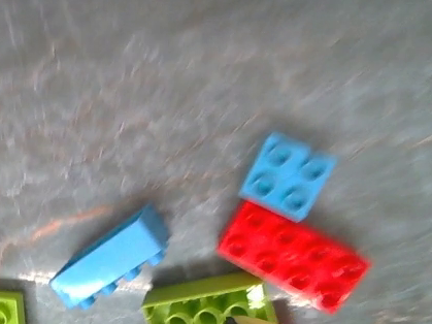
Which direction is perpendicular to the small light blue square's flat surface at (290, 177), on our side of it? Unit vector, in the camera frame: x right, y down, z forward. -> (-0.01, 0.08, -1.00)
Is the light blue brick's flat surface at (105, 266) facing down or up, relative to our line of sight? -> Down.
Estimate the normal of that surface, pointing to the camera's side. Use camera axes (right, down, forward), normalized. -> (-0.01, 0.13, -0.99)
